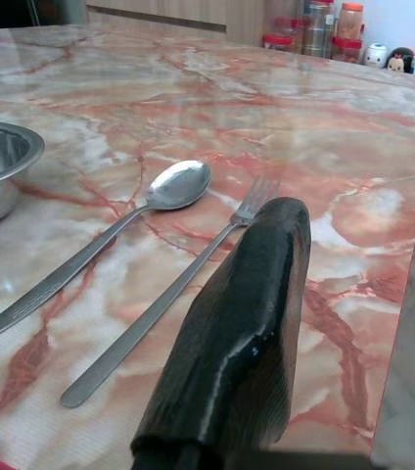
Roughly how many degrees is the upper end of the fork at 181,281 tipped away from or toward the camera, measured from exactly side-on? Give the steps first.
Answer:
Ends: upper 274,179; lower 67,408
Axis, lower to upper (right, down, forward): (0.49, -0.53, 0.69)
Result: 42 deg away.
